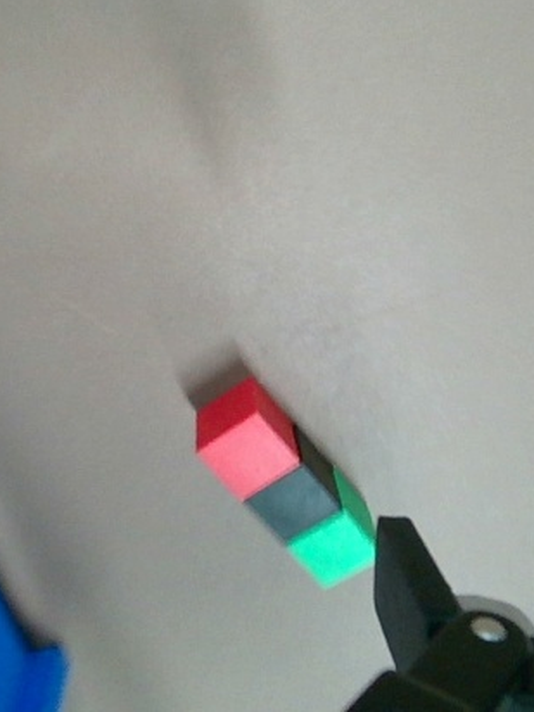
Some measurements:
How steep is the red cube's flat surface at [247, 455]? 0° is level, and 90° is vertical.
3 deg
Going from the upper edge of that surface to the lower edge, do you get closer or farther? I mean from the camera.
farther
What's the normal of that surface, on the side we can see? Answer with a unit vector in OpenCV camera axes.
(-0.01, 0.42, -0.91)
